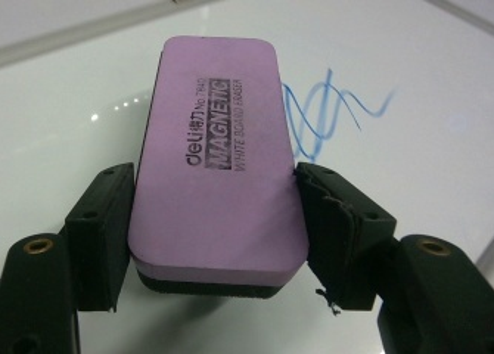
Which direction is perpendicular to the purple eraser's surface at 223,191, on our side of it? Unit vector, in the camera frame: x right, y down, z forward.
(0.21, -0.53, -0.82)
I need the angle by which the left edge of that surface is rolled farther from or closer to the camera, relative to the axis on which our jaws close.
3° closer to the camera
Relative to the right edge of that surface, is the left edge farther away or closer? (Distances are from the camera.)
closer
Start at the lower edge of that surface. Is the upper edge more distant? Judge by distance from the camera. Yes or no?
yes
